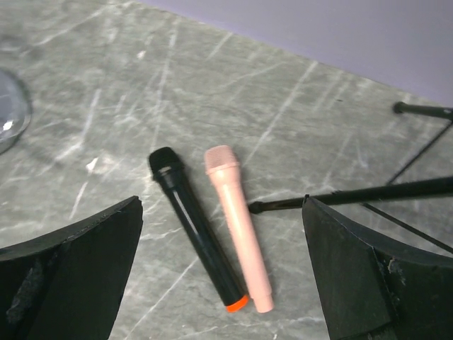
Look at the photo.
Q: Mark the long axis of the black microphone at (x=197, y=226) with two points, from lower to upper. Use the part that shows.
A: (x=239, y=309) and (x=158, y=149)
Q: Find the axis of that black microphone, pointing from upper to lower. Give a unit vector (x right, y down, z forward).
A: (0.46, 0.89, -0.06)
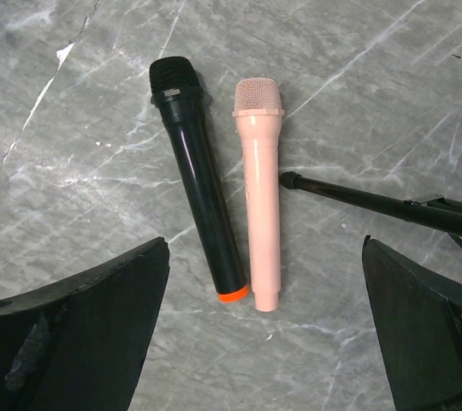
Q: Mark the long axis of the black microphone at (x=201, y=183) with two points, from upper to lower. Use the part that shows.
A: (x=166, y=57) and (x=235, y=300)
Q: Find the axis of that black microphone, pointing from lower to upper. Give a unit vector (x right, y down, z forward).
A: (-0.25, -0.95, -0.20)
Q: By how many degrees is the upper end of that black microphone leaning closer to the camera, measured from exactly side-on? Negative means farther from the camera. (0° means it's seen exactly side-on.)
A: 8
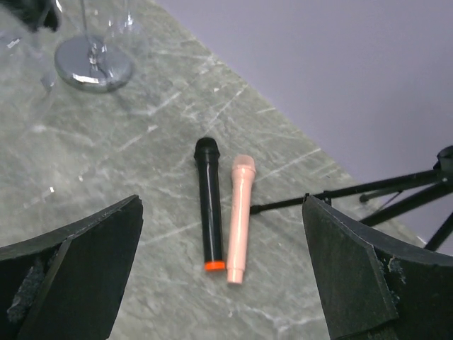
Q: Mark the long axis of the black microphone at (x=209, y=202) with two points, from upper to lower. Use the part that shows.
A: (x=204, y=137) and (x=215, y=270)
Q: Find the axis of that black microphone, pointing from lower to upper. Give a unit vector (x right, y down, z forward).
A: (-0.10, -0.91, 0.40)
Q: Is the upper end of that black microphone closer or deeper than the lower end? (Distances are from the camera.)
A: deeper
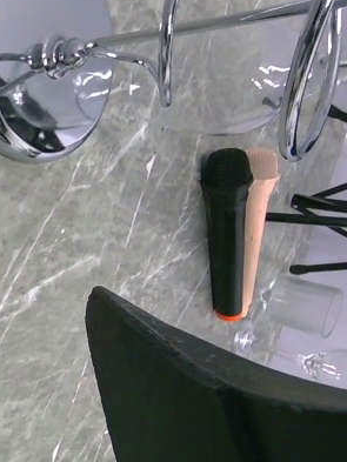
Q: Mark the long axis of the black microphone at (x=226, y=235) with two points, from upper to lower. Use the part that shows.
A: (x=223, y=148) and (x=228, y=321)
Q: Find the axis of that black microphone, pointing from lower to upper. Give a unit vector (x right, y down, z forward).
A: (-0.08, -0.79, -0.61)
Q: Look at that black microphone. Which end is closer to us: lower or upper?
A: the upper end
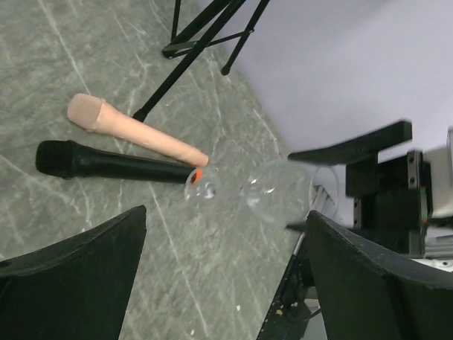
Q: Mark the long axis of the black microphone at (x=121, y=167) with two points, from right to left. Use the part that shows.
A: (x=193, y=175) and (x=35, y=157)
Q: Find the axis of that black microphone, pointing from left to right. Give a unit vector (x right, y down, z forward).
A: (0.67, 0.10, 0.74)
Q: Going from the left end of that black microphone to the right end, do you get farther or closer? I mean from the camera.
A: farther
